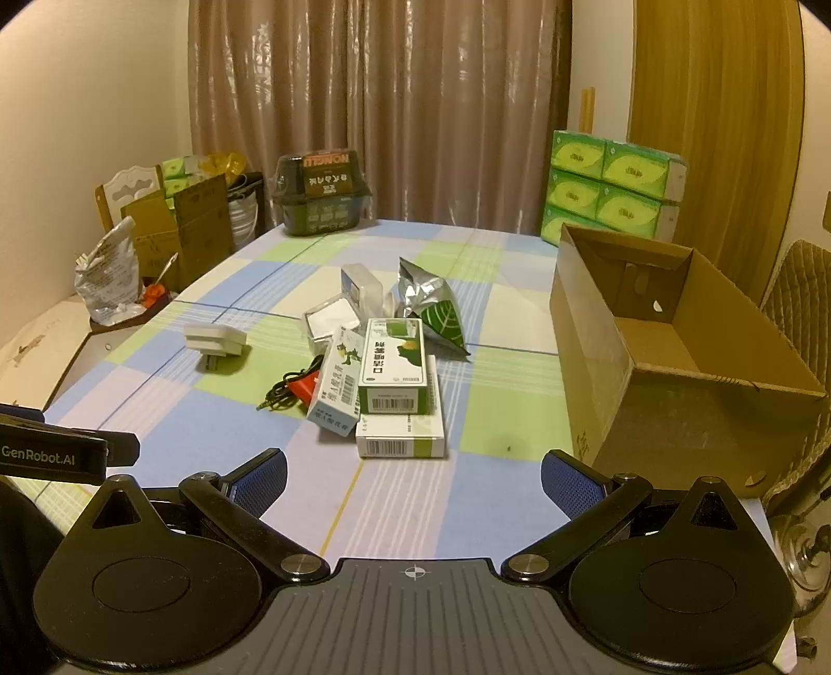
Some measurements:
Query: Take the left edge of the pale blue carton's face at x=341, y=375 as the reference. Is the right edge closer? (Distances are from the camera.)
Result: no
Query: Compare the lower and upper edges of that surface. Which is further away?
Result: the upper edge
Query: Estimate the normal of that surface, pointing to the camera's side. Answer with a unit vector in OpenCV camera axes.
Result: (0.55, -0.72, -0.42)
